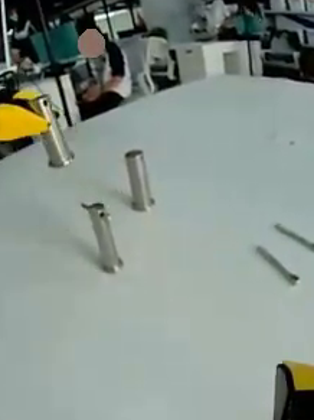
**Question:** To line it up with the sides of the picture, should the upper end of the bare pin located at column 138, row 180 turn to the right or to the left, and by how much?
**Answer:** turn it 11 degrees to the right

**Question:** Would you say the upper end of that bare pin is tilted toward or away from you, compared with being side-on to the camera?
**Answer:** toward me

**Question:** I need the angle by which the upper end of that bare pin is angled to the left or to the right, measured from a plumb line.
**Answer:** 1 degree to the left

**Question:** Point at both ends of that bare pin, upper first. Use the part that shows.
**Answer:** column 132, row 150 and column 144, row 211

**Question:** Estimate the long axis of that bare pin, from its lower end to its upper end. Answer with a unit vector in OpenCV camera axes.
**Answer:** [-0.13, -0.84, -0.53]

